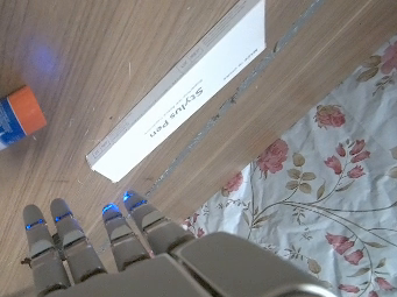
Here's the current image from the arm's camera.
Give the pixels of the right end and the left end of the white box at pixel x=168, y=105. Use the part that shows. x=269, y=9 and x=96, y=173
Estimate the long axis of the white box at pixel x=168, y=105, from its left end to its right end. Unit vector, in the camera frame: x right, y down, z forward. x=0.78, y=-0.62, z=0.06
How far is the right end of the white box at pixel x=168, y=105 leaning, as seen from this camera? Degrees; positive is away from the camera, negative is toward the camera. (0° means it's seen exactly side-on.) 4
